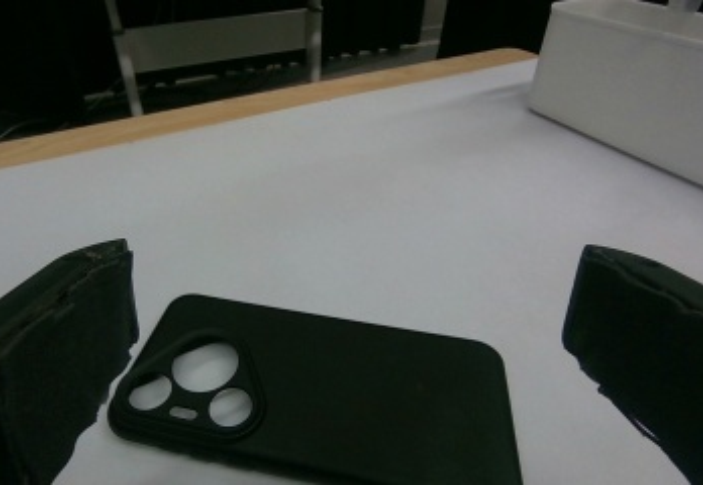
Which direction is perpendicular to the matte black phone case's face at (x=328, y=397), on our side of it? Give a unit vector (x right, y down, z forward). x=0.08, y=-0.76, z=-0.64
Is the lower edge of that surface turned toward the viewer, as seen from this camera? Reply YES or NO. YES
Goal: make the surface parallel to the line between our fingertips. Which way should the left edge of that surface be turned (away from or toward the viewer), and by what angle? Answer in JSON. {"turn": "away", "degrees": 1}
